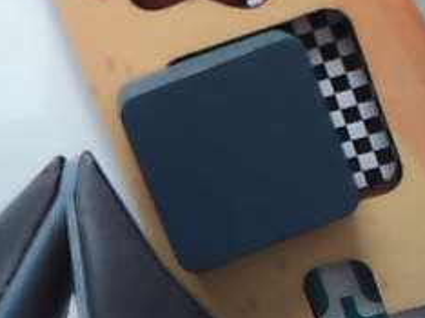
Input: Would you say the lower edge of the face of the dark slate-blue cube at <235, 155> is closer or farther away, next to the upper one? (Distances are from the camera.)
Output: Farther away.
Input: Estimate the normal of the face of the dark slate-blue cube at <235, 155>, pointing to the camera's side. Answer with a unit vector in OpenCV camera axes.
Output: [0.01, 0.29, -0.96]
